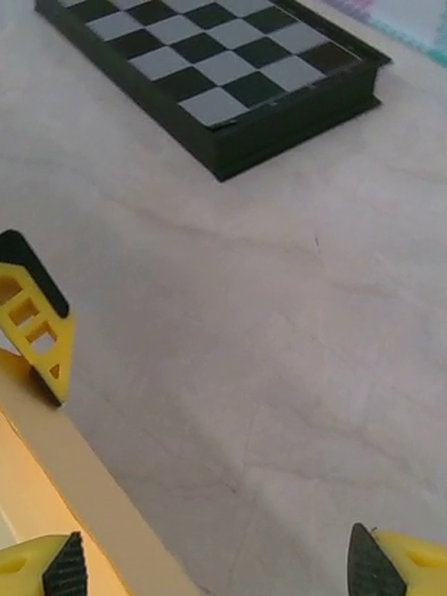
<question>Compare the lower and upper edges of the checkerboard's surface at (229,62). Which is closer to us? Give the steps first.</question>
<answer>Normal (right, down, forward): x=-0.01, y=-0.63, z=-0.78
Result: Lower.</answer>
